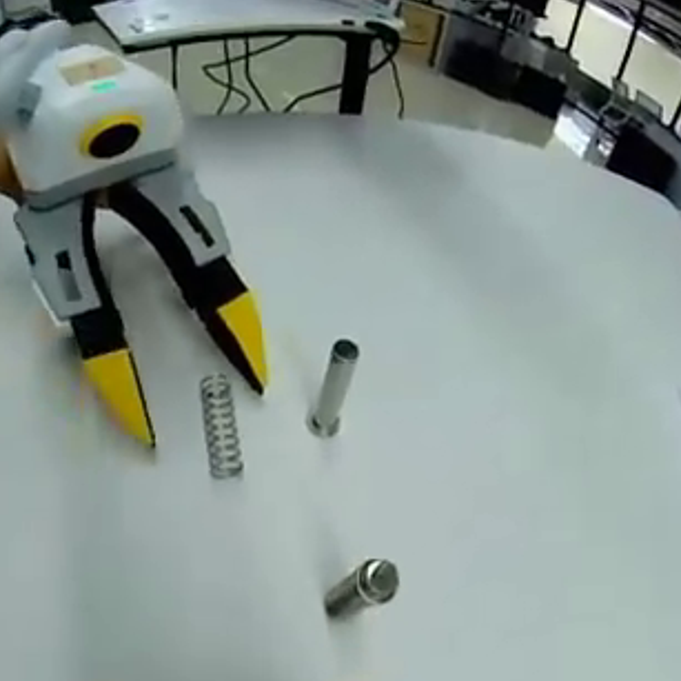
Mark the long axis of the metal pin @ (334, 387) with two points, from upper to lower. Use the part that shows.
(349, 340) and (319, 435)
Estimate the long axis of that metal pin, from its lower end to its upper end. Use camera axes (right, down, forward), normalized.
[0.19, -0.67, -0.72]
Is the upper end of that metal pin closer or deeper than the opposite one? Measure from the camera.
Closer
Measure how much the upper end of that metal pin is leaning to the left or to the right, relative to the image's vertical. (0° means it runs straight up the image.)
17 deg to the right
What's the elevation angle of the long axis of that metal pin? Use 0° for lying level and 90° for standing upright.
89 deg
